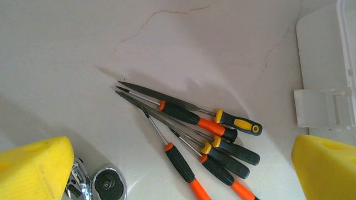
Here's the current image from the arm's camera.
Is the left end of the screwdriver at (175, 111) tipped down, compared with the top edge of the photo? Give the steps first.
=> Ends: left (116, 86); right (236, 137)
Result: no
